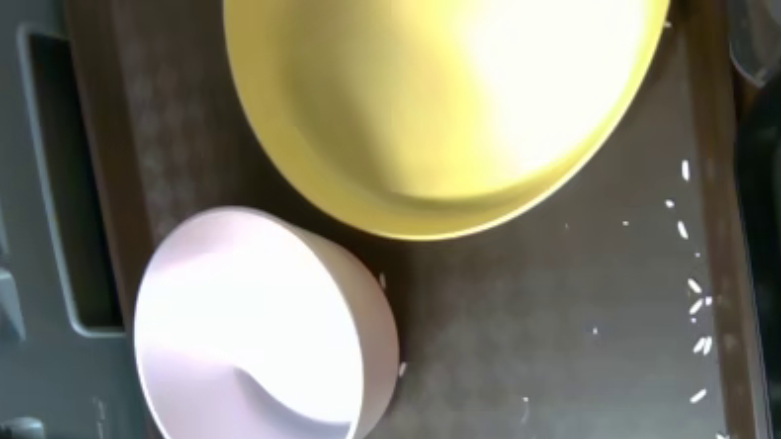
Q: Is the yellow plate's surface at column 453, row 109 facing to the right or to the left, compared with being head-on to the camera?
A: Left
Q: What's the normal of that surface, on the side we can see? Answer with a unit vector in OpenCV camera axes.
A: x=-0.55, y=-0.03, z=-0.84
